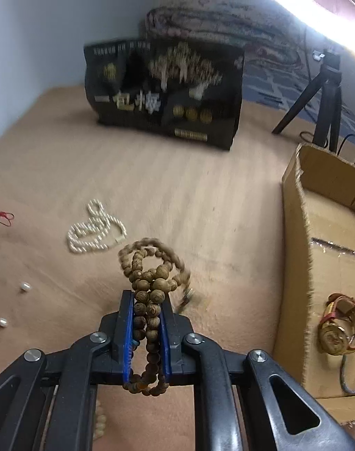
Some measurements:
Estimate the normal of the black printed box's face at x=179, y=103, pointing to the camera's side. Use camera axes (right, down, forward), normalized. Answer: (-0.38, 0.60, -0.71)
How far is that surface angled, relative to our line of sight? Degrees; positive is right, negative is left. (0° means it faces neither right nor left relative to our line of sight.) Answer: -21
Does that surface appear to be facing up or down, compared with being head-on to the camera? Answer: Down
